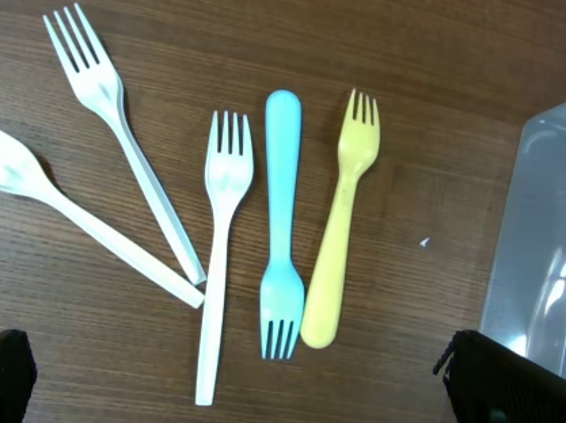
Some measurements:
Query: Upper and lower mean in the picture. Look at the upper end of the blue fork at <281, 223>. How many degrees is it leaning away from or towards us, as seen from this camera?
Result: 7° away
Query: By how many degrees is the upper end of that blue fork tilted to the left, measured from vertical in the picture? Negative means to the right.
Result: 0
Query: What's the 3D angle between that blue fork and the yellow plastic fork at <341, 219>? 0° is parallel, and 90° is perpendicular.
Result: 13°
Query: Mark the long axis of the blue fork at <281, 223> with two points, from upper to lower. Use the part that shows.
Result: <281, 91> and <280, 359>
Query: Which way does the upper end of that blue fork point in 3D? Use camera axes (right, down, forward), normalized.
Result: (0.00, -0.99, 0.14)
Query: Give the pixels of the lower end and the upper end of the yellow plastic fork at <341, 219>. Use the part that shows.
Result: <313, 347> and <368, 92>
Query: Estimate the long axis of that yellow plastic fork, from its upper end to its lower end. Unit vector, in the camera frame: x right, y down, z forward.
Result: (-0.23, 0.97, -0.12)
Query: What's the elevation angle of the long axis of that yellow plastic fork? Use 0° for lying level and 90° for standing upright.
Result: 3°
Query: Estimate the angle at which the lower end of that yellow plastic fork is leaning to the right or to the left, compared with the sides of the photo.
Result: 12° left
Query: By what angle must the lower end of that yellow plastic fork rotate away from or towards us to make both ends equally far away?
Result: turn it 8° away from us
